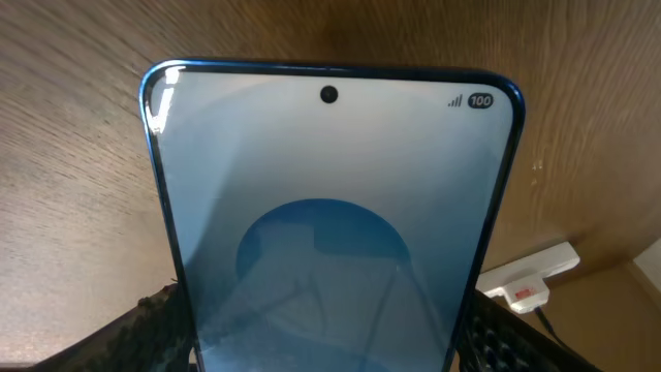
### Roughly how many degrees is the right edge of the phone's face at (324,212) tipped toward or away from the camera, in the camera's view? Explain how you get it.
Normal (right, down, forward): x=-0.03, y=0.41, z=-0.91
Result: toward the camera by 3°

